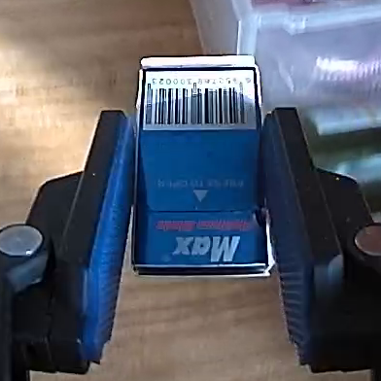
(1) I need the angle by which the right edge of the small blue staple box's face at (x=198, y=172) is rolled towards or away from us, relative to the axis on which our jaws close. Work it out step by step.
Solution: Normal (right, down, forward): (-0.03, -0.36, -0.93)
Line between the fingertips: (1.00, 0.00, 0.00)
Result: 2° towards.
